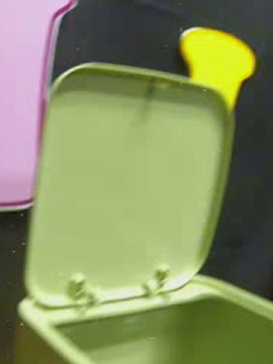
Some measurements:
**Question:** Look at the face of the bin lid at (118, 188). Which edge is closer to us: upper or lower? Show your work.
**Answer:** Normal (right, down, forward): (0.61, 0.22, -0.76)
Result: Upper

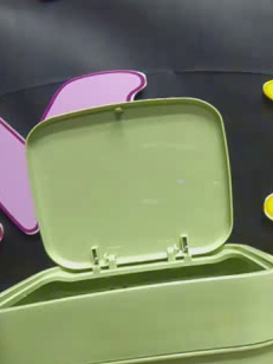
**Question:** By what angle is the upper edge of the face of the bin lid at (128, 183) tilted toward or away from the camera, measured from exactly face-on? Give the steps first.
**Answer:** Normal (right, down, forward): (-0.07, -0.05, -1.00)
Result: Away by 3°

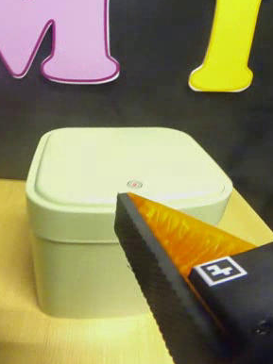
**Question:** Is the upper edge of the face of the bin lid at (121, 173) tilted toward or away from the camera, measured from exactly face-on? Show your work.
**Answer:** Normal (right, down, forward): (0.10, -0.82, -0.56)
Result: Away

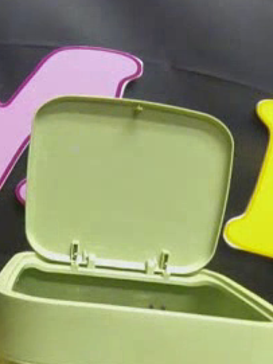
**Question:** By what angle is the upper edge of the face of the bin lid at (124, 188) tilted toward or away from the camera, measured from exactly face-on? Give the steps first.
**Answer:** Normal (right, down, forward): (0.15, 0.04, -0.99)
Result: Toward by 3°

